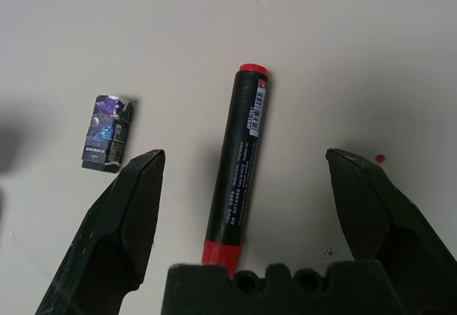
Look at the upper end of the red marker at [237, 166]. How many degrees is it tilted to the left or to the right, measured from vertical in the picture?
10 degrees to the right.
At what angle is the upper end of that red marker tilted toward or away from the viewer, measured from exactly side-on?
3 degrees away from the viewer.
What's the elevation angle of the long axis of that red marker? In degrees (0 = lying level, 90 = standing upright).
2 degrees.
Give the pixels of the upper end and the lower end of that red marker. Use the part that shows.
[255, 64] and [218, 272]
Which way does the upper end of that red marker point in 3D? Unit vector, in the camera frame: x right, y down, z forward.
x=0.18, y=-0.98, z=0.07
